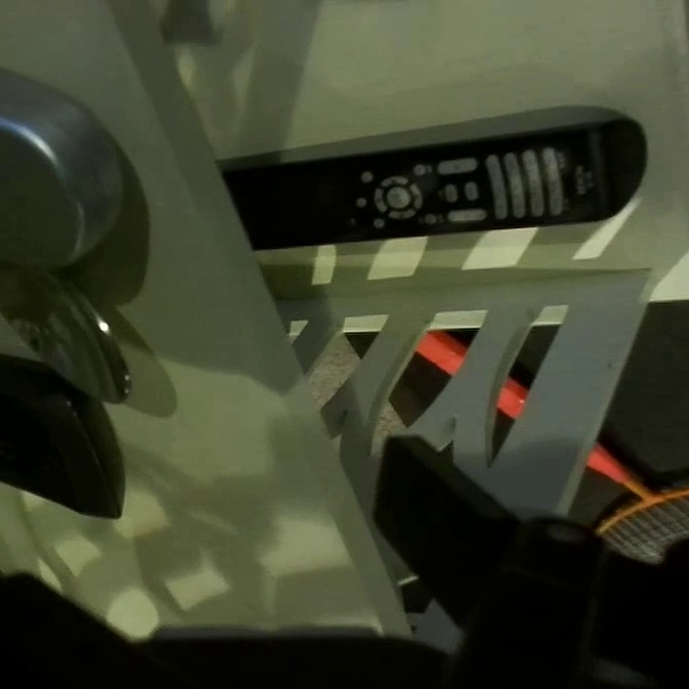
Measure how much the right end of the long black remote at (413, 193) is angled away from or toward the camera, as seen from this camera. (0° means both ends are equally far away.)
Toward by 26°
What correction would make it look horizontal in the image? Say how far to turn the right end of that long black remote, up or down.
Turn it down by 7°
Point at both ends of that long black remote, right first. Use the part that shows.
(646, 164) and (227, 215)
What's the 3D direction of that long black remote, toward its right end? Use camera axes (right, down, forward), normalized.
(0.87, 0.04, -0.48)
